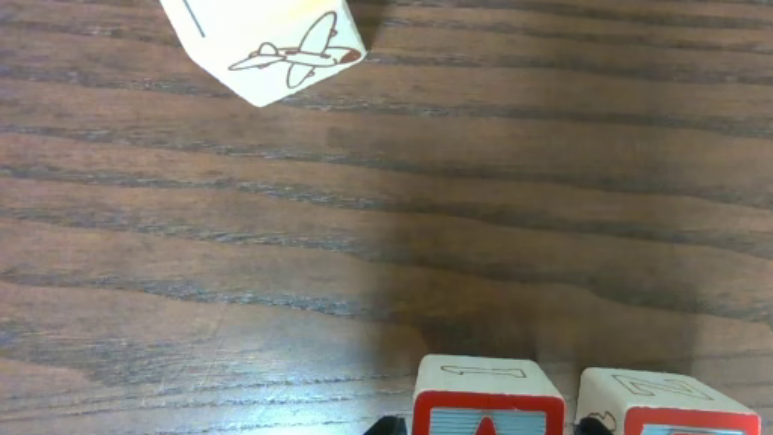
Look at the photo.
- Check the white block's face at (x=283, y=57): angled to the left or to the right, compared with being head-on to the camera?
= To the right.
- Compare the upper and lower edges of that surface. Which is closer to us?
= The upper edge.
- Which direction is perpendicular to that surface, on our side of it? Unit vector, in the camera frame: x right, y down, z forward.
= [0.42, 0.90, -0.08]
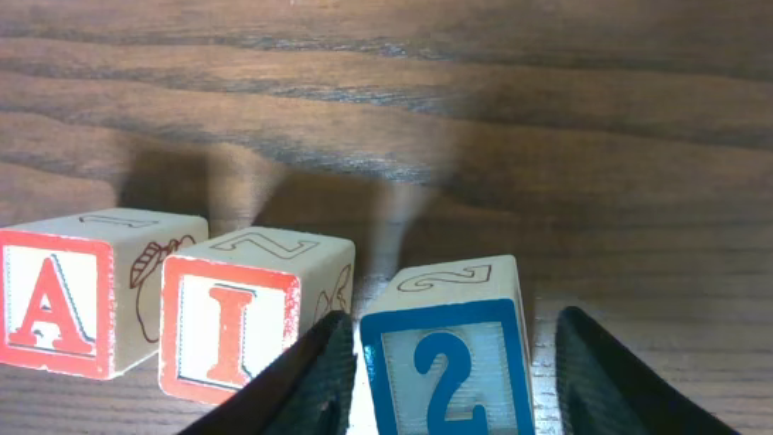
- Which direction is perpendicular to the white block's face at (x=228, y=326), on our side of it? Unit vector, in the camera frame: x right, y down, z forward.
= [-0.27, 0.16, -0.95]
